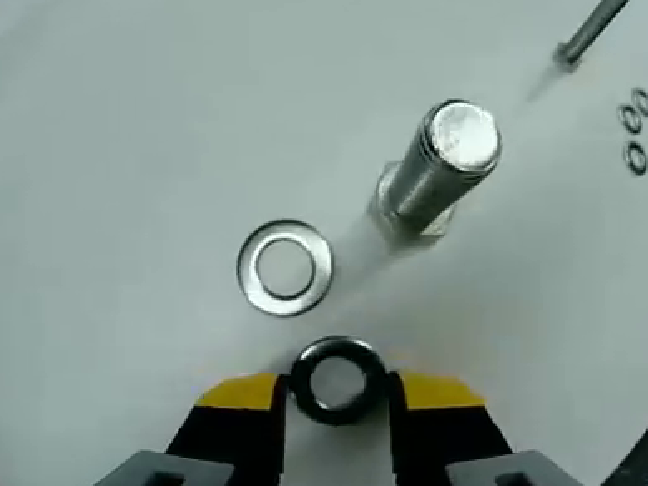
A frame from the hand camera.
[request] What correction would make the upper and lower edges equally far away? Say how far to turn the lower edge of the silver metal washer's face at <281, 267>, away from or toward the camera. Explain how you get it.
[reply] Normal (right, down, forward): [-0.05, -0.12, -0.99]
Result: Turn it away from the camera by 3 degrees
